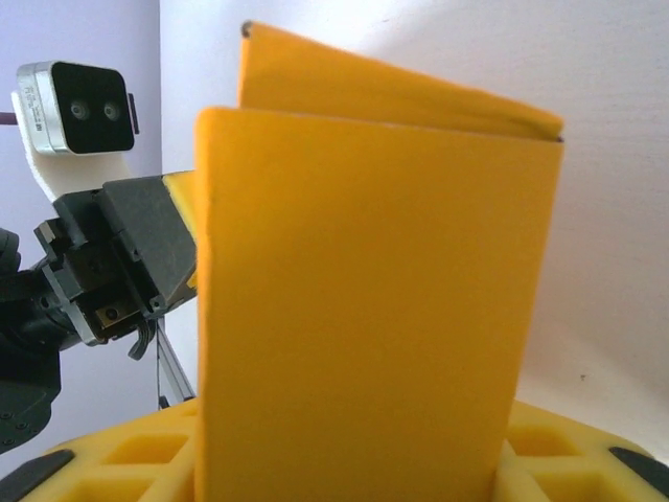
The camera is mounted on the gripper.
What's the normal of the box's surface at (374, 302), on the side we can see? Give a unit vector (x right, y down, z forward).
[0.12, 0.20, -0.97]
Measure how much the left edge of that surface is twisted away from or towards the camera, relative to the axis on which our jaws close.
7° towards the camera
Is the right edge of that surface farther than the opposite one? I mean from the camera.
Yes
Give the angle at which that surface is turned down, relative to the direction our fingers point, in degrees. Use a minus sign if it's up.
-15
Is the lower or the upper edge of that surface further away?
The lower edge
